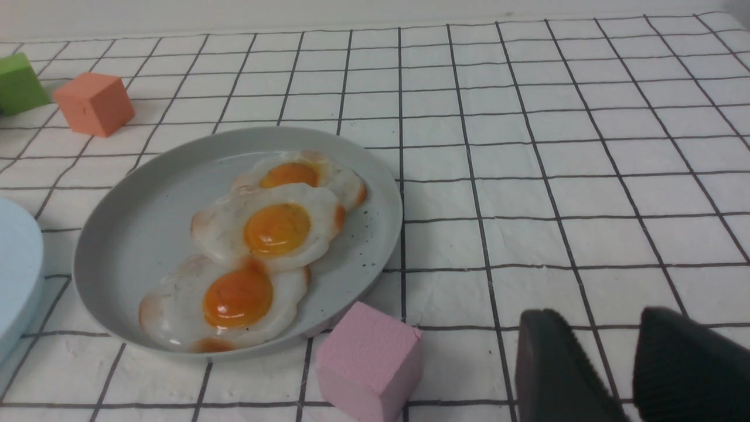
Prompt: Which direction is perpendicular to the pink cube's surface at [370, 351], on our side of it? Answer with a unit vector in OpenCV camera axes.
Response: x=-0.09, y=-0.73, z=-0.68

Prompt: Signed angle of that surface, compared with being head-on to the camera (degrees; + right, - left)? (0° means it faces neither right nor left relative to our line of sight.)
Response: -7

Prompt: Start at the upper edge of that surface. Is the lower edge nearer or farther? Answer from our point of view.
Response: nearer

